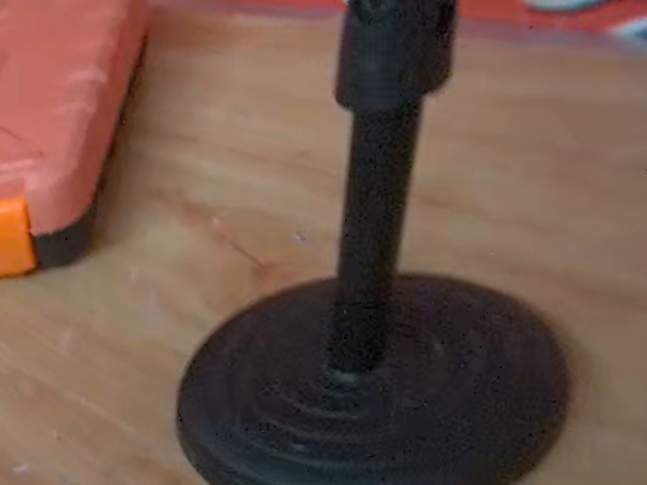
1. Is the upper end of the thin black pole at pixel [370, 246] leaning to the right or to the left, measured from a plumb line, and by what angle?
0 degrees
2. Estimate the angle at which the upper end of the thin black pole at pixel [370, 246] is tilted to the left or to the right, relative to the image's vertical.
8 degrees right
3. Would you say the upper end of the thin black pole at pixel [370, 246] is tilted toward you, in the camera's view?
yes
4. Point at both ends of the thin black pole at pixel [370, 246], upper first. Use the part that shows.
[389, 106] and [353, 375]
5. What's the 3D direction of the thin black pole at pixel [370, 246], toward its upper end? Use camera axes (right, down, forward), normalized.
[-0.01, -0.75, -0.67]
